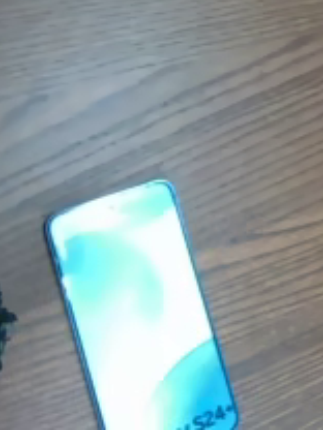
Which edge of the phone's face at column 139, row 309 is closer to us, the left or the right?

Left

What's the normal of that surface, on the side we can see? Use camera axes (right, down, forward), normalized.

(0.20, 0.02, -0.98)

